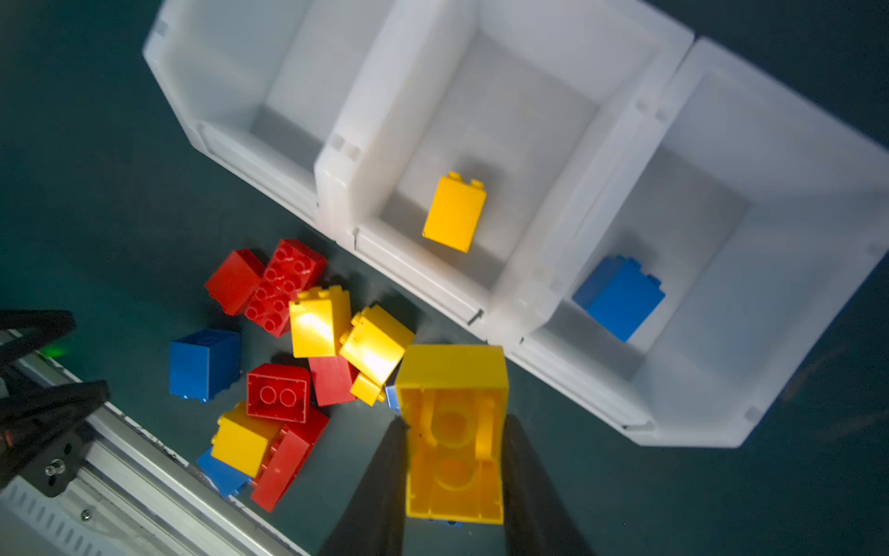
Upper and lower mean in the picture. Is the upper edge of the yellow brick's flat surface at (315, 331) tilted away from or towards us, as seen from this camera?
Towards us.

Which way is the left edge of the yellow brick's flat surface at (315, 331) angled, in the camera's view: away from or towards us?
Away from us.

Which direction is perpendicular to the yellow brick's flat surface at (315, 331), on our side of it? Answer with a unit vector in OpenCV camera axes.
(-0.07, 0.14, -0.99)

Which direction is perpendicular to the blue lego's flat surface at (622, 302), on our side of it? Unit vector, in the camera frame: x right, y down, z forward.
(-0.08, 0.12, -0.99)

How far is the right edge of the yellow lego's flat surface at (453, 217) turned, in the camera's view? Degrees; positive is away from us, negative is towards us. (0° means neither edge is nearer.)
-4

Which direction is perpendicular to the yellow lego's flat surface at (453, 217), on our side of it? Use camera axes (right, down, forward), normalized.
(-0.09, 0.11, -0.99)

